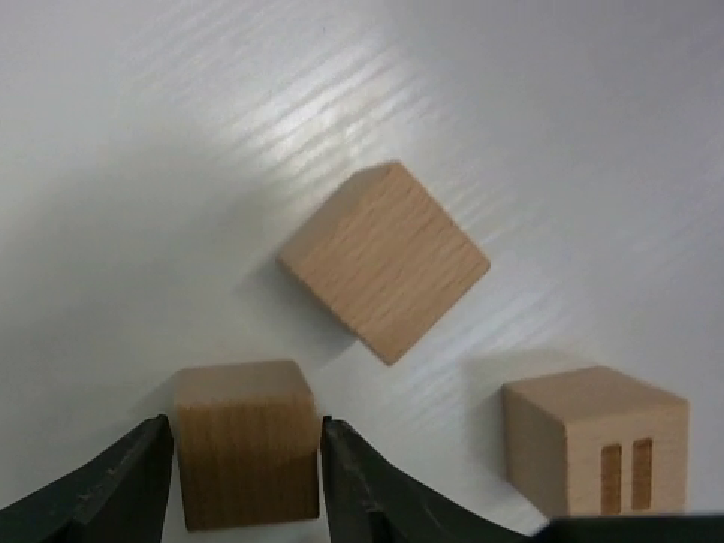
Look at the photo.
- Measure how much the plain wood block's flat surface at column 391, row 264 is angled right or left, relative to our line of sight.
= 16° right
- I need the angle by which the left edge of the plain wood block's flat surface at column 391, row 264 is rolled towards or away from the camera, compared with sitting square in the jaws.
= 4° towards the camera
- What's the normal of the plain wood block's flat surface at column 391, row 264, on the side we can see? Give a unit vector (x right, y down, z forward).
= [0.22, 0.11, -0.97]
